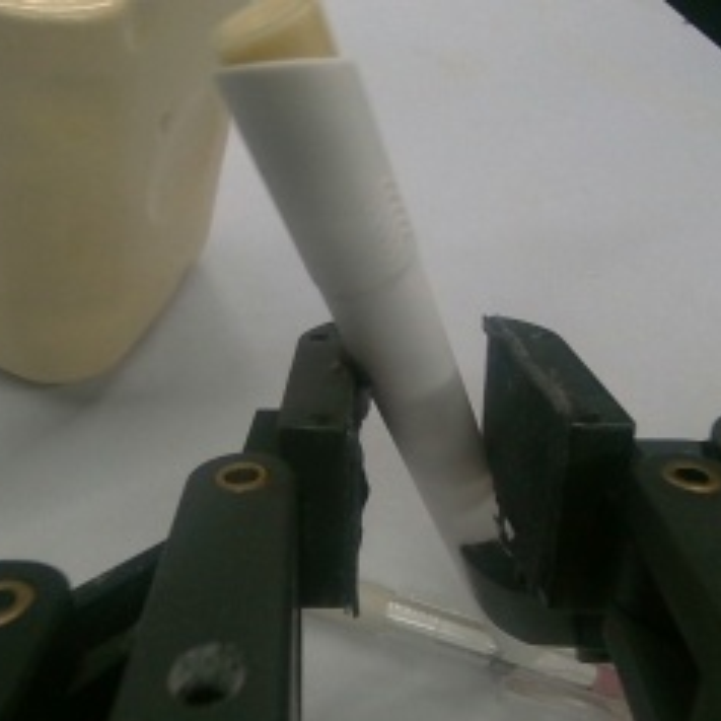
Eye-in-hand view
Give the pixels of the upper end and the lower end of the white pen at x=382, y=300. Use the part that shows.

x=279, y=44 and x=479, y=542

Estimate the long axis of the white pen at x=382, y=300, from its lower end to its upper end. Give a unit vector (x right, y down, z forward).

x=-0.36, y=-0.80, z=-0.49

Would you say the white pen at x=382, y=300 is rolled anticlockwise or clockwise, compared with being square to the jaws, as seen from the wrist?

Anticlockwise.

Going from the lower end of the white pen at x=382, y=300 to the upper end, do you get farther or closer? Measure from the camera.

Closer.

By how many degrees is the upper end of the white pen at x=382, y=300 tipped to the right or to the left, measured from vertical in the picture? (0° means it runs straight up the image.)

22 degrees left.

